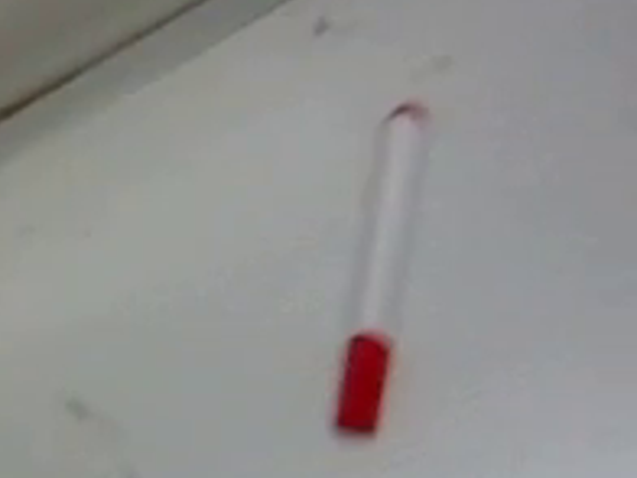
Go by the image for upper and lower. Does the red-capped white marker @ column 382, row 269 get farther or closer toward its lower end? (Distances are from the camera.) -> Closer.
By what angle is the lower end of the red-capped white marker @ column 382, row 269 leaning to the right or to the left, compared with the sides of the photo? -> 9° to the left.
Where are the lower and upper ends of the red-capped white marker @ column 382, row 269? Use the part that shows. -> column 356, row 433 and column 408, row 101
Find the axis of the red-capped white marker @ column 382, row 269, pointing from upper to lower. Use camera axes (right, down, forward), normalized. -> [-0.12, 0.78, -0.61]
